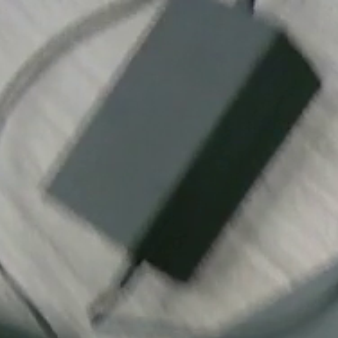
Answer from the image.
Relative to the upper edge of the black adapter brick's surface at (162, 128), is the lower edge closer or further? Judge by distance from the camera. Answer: Closer
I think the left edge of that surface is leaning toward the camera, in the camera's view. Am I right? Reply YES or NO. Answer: NO
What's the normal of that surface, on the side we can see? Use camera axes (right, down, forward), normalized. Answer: [-0.56, -0.46, -0.69]
